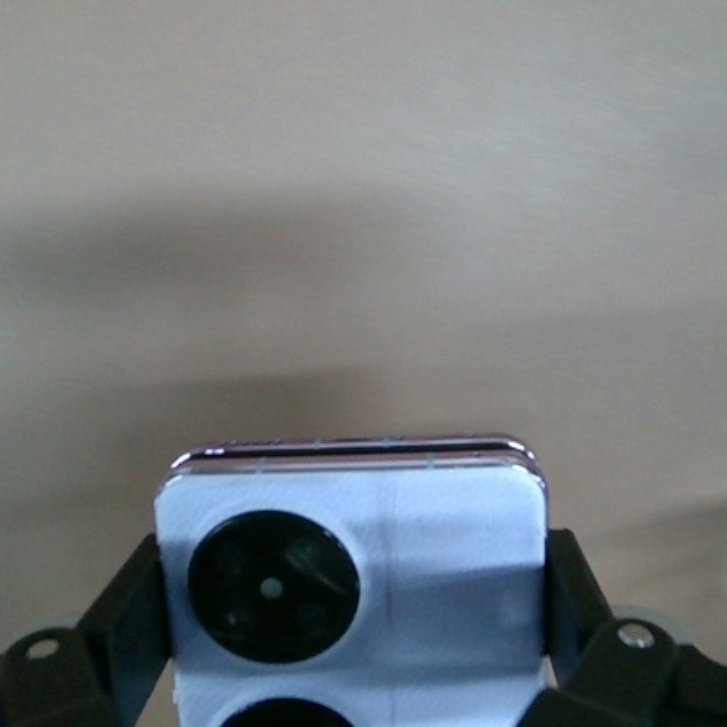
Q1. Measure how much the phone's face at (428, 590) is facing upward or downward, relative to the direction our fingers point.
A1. 0 degrees

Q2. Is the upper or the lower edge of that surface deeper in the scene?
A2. lower

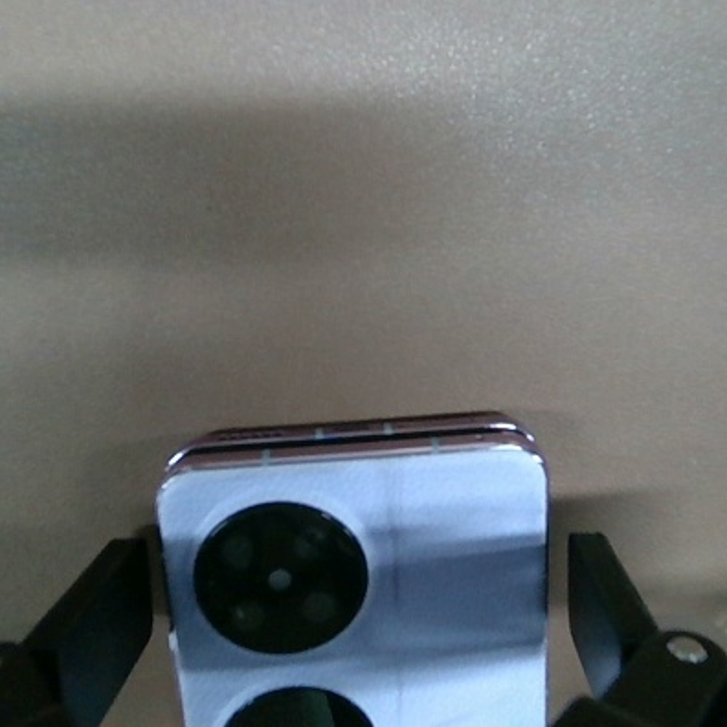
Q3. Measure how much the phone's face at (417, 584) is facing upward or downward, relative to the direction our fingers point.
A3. 5 degrees down

